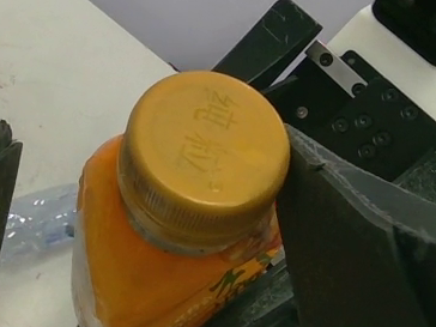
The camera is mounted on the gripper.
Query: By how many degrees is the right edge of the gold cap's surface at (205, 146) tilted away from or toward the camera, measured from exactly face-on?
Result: Away by 15°
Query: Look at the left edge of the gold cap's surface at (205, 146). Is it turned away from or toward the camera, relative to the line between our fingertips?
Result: Toward
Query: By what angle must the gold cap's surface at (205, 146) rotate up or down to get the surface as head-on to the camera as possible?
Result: Turn it down by 29°
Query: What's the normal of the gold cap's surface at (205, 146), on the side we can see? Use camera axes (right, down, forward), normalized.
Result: [0.25, -0.44, -0.86]
